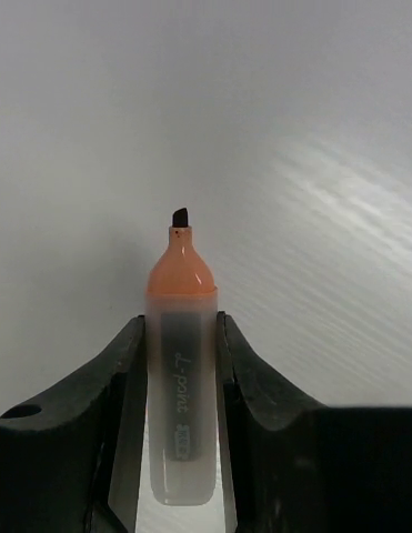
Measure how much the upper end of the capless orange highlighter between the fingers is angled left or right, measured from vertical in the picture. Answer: 1 degree left
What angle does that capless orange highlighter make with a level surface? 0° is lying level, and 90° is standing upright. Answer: 2 degrees
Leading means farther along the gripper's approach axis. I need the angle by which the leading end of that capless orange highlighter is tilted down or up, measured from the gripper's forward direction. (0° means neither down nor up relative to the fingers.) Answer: 47 degrees up
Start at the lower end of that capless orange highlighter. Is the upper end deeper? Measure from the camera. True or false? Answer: False
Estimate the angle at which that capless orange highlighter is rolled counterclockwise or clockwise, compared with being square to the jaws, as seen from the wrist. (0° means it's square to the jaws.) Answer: 0 degrees
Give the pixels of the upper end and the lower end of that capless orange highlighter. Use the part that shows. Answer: column 179, row 209 and column 184, row 505
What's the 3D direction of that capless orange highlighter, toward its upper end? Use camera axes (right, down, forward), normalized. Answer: (-0.01, -0.99, -0.12)
